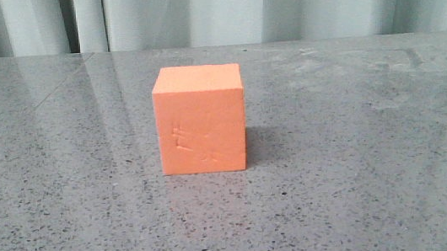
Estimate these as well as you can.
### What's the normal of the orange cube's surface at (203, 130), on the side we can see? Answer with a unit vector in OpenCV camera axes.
x=0.04, y=0.40, z=-0.92

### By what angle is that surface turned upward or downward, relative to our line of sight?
Downward by 24 degrees

